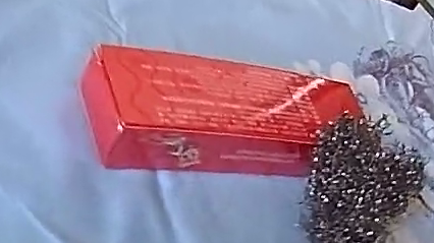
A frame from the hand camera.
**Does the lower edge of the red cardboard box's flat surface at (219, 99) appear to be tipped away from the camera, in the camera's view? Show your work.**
Normal (right, down, forward): [0.49, -0.59, -0.64]
Result: No

